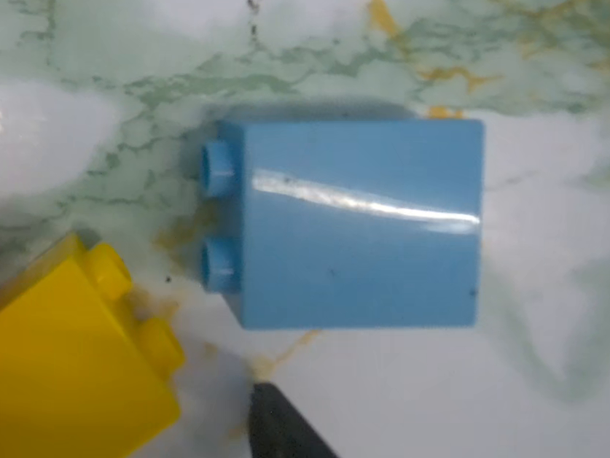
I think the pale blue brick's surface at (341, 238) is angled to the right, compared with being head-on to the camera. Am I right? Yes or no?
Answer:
yes
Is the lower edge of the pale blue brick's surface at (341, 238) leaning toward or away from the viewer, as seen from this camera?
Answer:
away from the viewer
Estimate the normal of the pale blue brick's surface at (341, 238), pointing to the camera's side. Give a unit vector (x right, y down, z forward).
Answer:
[0.38, 0.26, -0.89]
